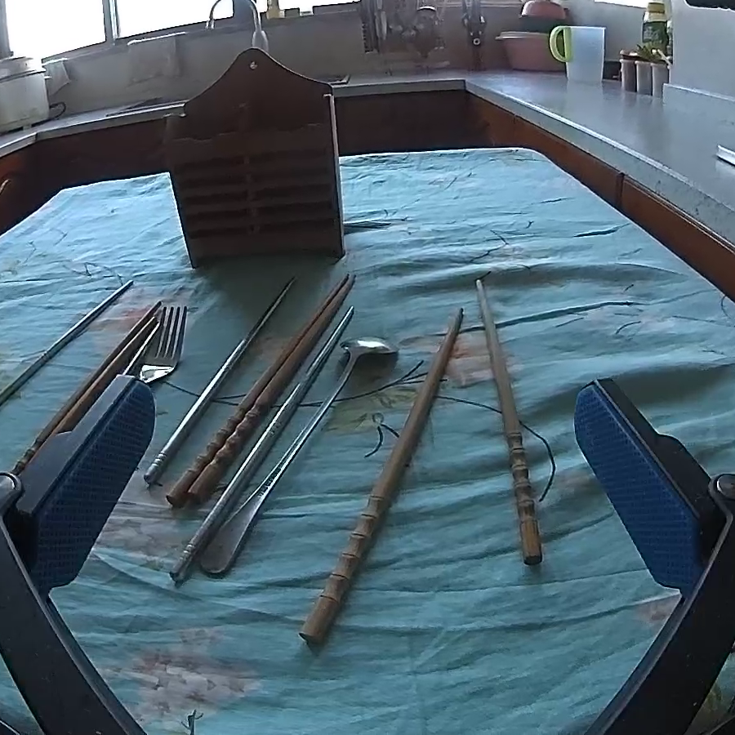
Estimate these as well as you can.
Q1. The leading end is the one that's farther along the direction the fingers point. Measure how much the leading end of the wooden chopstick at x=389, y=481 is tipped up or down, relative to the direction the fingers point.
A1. 8 degrees up.

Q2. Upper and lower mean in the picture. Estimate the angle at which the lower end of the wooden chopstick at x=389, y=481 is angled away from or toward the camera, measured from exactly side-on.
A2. 44 degrees toward.

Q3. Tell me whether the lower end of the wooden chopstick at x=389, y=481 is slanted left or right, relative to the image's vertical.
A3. Left.

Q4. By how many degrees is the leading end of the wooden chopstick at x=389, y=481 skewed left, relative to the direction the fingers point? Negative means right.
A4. -21

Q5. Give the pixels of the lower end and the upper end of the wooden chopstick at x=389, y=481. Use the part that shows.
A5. x=306, y=644 and x=461, y=309

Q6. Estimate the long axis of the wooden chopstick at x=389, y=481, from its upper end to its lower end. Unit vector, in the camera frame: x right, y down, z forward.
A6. [-0.35, 0.57, -0.74]

